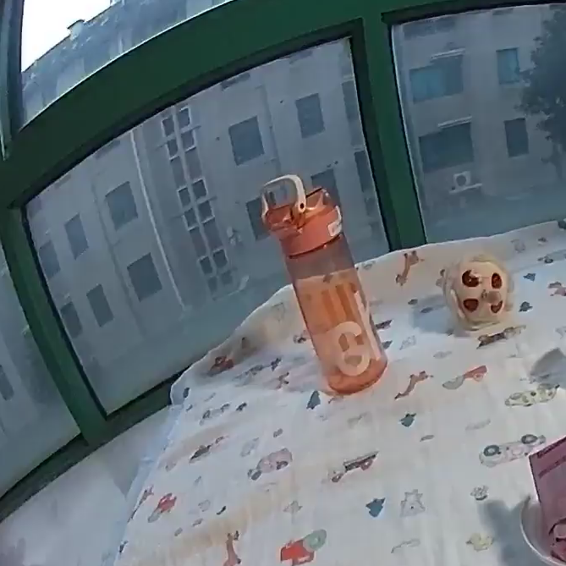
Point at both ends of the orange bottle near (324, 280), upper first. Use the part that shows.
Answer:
(294, 170) and (363, 388)
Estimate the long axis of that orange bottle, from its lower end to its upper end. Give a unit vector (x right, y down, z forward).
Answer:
x=-0.37, y=-0.90, z=-0.22
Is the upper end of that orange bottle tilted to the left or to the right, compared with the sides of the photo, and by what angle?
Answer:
18 deg to the left
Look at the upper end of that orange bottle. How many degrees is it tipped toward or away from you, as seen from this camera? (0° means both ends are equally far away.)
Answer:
15 deg toward me
